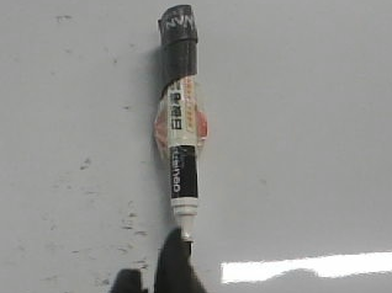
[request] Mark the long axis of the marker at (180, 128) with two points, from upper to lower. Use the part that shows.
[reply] (175, 5) and (184, 248)
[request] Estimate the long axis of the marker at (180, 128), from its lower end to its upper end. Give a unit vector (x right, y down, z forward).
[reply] x=-0.04, y=-0.97, z=0.24
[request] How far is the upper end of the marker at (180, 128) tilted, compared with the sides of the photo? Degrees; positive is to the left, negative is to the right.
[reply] 2
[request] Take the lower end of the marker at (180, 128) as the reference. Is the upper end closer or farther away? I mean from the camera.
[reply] Farther away
